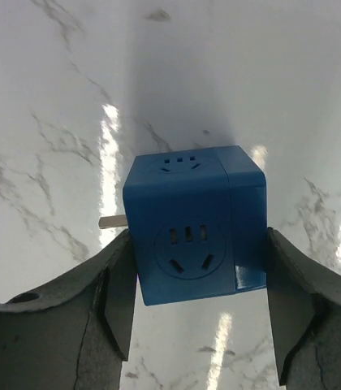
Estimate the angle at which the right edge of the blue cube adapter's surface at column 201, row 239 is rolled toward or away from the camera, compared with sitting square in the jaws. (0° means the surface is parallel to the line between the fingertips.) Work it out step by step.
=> Normal (right, down, forward): (0.00, 0.33, -0.94)
Line between the fingertips: (0.99, -0.01, -0.12)
Result: 7 deg away from the camera
